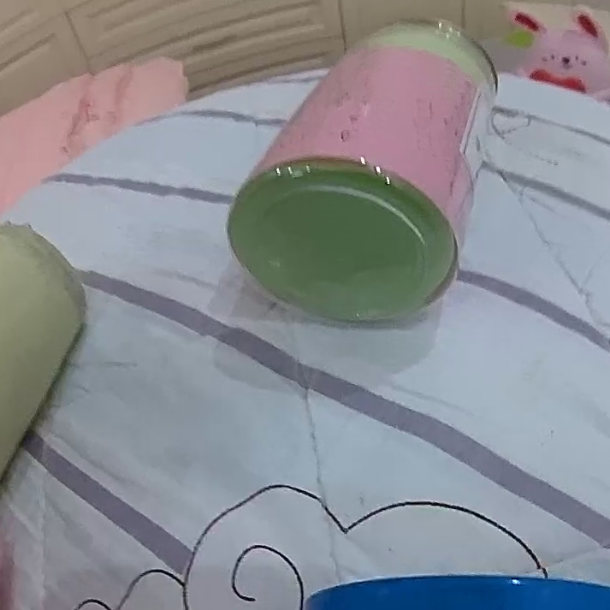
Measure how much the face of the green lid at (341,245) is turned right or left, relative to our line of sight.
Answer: 19° left
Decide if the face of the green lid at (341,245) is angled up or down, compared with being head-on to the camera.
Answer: Down
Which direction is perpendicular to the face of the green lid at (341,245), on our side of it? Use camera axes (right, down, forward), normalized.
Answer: x=-0.28, y=0.69, z=-0.67
